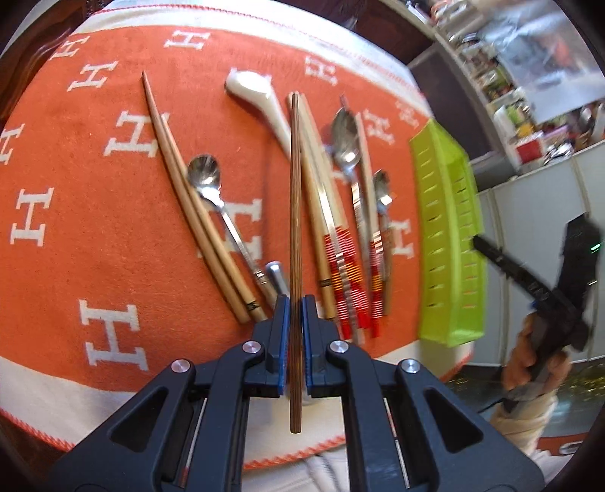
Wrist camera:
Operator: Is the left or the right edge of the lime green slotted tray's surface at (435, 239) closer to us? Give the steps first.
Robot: Normal (right, down, forward): x=-0.92, y=-0.20, z=-0.35
Result: The right edge
